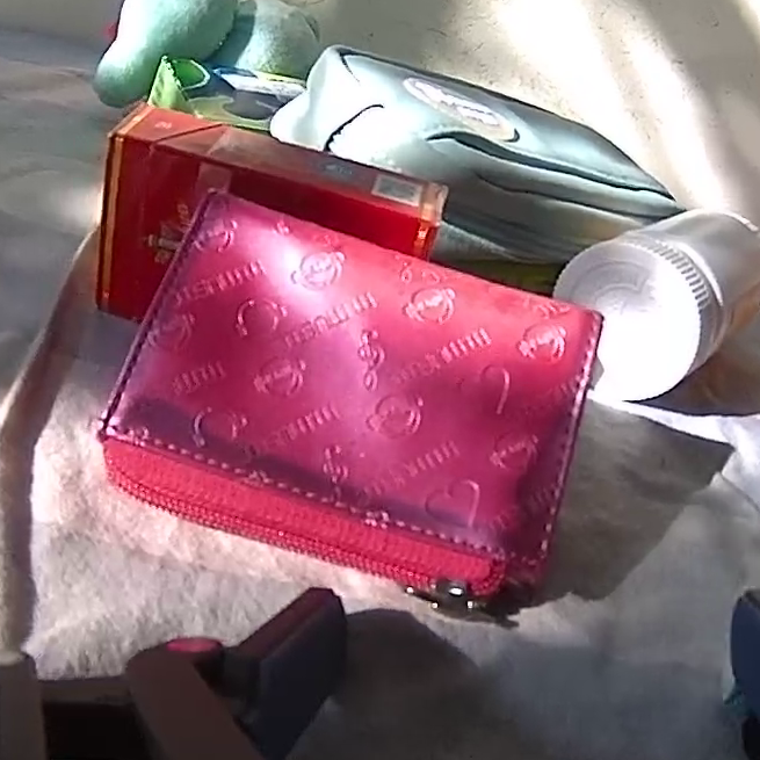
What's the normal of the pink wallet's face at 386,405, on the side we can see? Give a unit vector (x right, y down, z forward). x=0.08, y=-0.34, z=-0.94
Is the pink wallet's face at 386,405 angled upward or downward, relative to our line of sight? Upward.
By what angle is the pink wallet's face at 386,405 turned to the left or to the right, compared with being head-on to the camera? 6° to the right.
